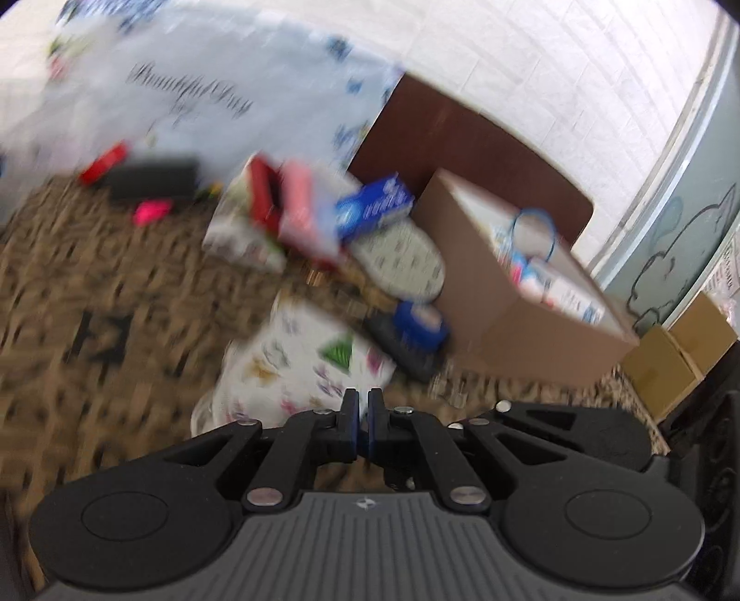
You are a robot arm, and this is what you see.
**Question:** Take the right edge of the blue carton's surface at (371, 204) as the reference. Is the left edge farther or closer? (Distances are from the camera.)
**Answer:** Farther.

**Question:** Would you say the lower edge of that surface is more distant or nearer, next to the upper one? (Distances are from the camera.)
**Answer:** Nearer.

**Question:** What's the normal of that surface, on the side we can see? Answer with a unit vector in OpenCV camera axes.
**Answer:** (-0.17, -0.44, -0.88)

